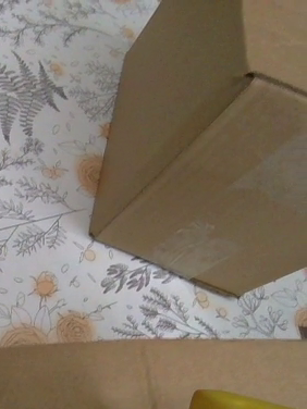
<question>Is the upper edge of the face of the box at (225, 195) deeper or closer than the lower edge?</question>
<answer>Closer.</answer>
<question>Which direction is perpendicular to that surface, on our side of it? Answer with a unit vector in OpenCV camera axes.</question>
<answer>x=-0.09, y=0.77, z=-0.63</answer>
